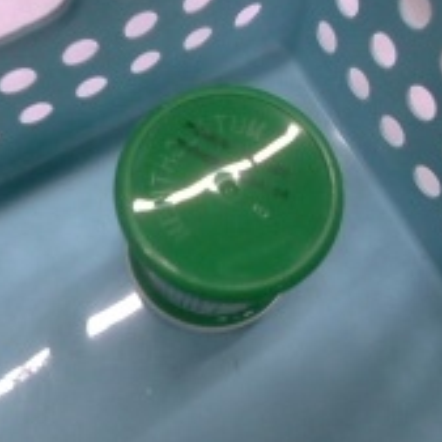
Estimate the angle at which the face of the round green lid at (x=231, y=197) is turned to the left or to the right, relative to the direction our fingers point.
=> To the right by 5 deg.
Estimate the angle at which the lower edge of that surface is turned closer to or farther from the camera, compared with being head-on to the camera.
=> Closer to the camera by 16 deg.
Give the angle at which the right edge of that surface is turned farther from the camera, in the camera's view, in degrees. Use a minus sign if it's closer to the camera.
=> 7
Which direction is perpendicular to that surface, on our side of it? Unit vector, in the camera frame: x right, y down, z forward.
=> (0.09, -0.24, -0.97)
